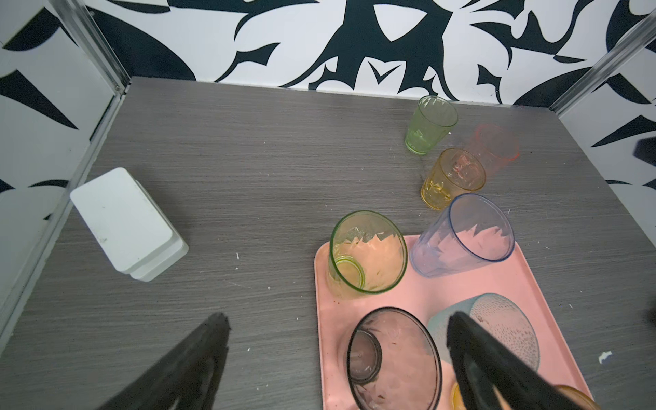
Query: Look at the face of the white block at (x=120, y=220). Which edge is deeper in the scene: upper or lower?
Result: upper
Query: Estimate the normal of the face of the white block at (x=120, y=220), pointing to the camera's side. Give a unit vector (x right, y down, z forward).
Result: (0.14, -0.47, -0.87)
